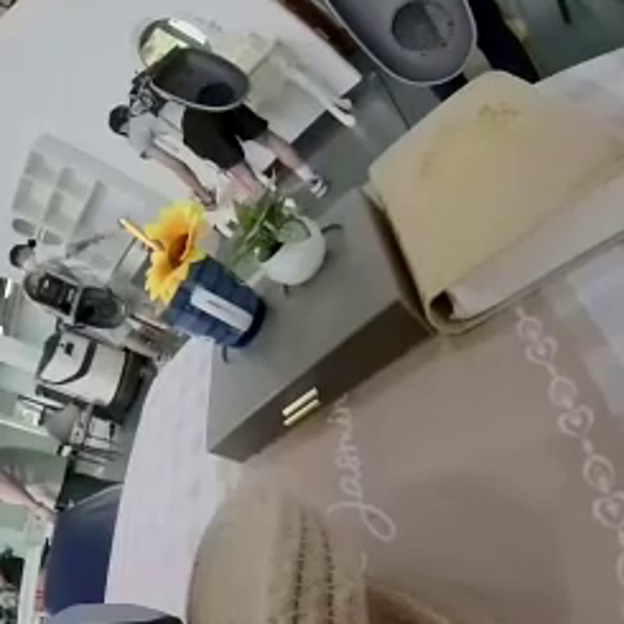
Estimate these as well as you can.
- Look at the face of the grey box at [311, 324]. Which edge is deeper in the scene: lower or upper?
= upper
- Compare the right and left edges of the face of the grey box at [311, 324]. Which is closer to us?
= right
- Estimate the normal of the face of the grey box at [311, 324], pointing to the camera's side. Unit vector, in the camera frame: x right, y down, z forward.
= (-0.72, -0.49, -0.50)
